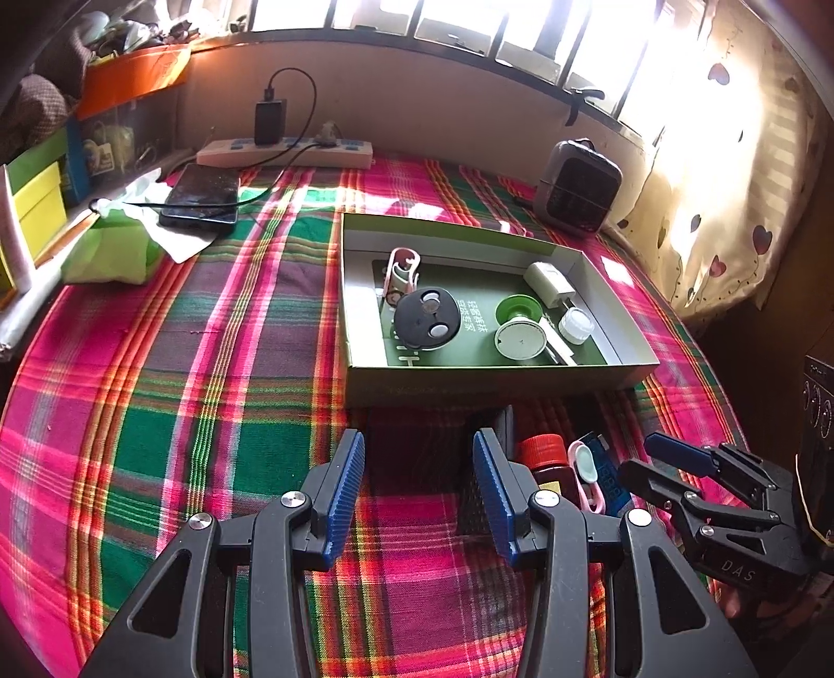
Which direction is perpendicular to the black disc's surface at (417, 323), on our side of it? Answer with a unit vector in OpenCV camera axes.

x=-0.22, y=-0.52, z=-0.83

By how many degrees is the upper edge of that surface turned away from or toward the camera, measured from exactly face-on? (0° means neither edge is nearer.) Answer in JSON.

{"direction": "away", "degrees": 35}

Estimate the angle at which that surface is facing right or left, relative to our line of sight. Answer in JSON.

{"direction": "left", "degrees": 15}

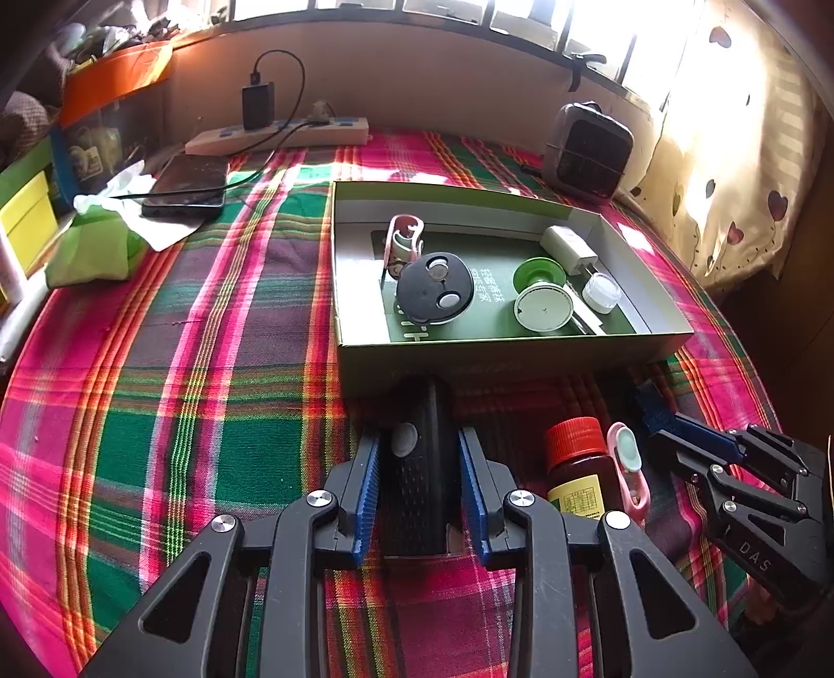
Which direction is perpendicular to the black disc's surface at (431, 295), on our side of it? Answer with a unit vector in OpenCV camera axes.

x=-0.23, y=-0.38, z=-0.90

